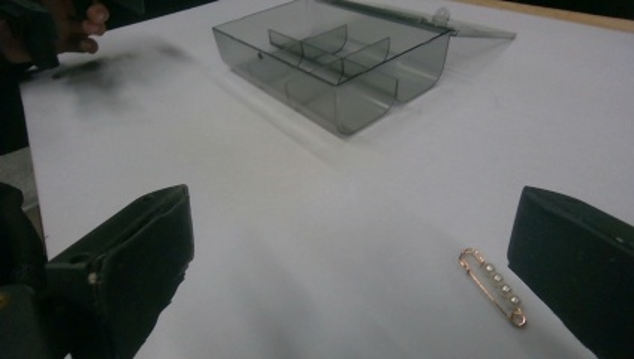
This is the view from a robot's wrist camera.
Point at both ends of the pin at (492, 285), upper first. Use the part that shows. (462, 250) and (527, 324)
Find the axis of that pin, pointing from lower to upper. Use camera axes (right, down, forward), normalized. [-0.37, -0.62, 0.69]
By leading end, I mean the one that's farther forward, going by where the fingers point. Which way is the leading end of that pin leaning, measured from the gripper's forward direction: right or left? Left.
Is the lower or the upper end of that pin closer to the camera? Lower.
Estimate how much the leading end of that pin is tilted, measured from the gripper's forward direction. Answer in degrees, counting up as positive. 24
